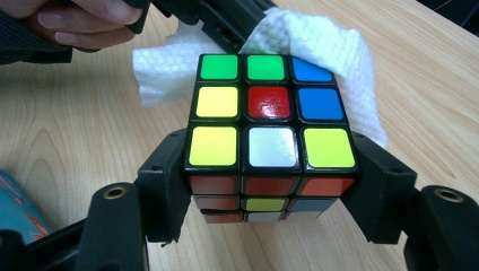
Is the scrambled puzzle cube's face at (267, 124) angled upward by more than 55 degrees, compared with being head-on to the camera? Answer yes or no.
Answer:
no
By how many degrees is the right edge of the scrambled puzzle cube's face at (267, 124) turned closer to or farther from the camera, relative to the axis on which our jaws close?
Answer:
0 degrees
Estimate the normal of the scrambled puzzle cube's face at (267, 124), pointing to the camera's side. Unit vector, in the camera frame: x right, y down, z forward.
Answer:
(0.01, -0.57, -0.82)
